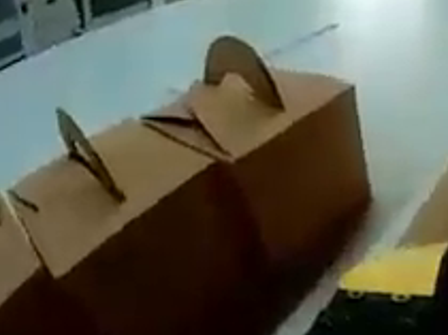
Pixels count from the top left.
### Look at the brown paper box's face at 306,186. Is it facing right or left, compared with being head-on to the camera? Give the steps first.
Normal (right, down, forward): (0.59, 0.27, -0.76)
Result: right

